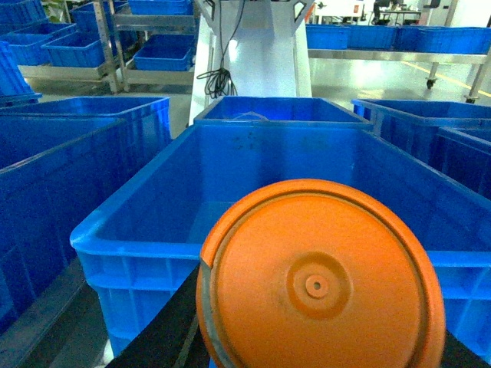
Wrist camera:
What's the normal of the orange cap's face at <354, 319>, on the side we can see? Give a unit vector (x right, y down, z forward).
[-0.06, -0.17, -0.98]

